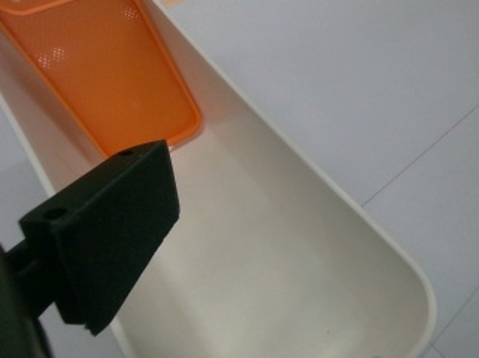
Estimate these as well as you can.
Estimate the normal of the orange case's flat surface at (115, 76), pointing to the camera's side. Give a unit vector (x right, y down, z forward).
[0.32, 0.35, -0.88]
